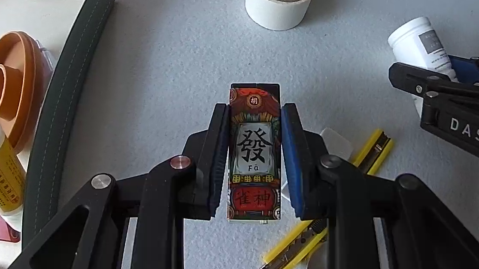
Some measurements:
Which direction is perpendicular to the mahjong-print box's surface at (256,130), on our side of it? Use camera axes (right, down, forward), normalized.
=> x=0.01, y=-0.32, z=-0.95
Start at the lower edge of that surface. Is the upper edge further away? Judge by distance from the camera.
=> Yes
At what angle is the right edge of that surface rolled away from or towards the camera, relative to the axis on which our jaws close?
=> 3 degrees away
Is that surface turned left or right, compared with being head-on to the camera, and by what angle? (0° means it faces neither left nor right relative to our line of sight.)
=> 4 degrees right
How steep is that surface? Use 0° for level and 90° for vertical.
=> 8 degrees
